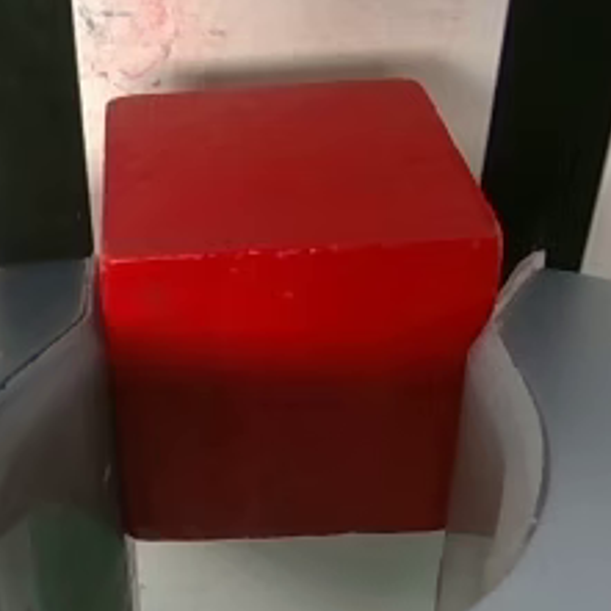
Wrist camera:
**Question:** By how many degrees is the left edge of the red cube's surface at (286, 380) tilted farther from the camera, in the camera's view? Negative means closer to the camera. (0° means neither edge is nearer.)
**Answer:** -6

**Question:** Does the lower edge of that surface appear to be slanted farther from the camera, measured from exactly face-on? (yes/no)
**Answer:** Yes

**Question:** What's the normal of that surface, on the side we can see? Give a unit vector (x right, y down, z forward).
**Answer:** (0.11, 0.49, -0.86)

